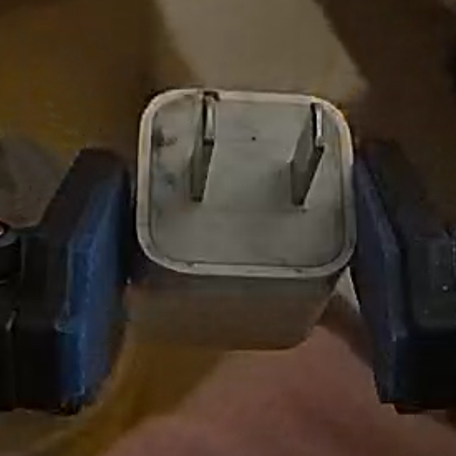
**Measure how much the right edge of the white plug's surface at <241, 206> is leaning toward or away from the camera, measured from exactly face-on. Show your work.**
Normal (right, down, forward): [0.06, -0.33, -0.94]
Result: 4 deg away from the camera

